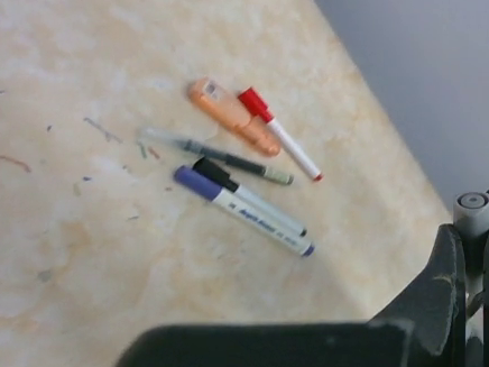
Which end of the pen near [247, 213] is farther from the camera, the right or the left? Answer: Right.
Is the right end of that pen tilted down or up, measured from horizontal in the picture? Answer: Down.
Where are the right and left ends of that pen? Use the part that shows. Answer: [312, 252] and [176, 170]
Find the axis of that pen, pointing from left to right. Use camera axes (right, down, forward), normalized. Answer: (0.77, 0.55, 0.34)
